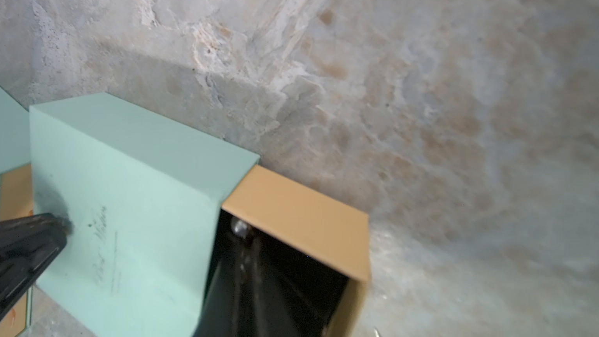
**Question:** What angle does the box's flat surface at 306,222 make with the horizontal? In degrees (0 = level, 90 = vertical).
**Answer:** 89°.

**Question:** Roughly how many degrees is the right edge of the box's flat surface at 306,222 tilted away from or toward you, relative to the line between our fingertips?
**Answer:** 13° away.

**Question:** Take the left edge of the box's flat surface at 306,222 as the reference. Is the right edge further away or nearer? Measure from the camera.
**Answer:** Further away.

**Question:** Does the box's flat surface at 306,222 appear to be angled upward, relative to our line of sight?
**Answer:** Yes.

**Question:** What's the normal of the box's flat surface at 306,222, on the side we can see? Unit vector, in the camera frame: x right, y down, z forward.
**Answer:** x=0.29, y=-0.86, z=-0.43

